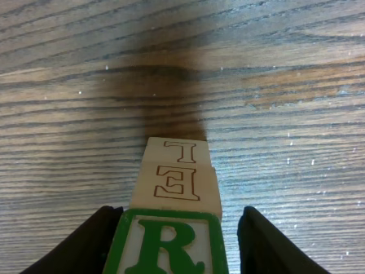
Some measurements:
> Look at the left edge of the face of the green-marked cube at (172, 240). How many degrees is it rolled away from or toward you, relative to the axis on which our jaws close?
1 degree toward me.
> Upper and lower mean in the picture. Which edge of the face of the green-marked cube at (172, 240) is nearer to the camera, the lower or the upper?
The lower edge.
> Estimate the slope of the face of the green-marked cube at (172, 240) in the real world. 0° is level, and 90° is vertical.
88 degrees.
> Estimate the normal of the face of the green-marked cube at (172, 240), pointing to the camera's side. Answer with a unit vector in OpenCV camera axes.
[0.04, -0.90, -0.43]
